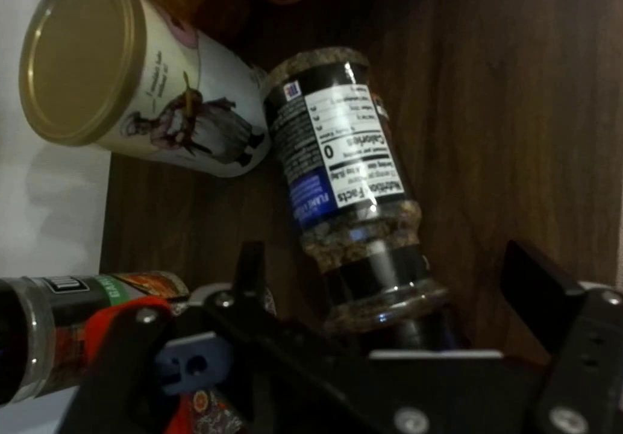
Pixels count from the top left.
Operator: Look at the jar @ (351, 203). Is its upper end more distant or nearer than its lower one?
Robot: More distant
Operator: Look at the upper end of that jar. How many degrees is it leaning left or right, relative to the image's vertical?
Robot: Left by 18°
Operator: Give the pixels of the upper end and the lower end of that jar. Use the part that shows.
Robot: (302, 52) and (400, 354)
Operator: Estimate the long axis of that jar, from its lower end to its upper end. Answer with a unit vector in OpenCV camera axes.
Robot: x=-0.29, y=-0.94, z=0.15
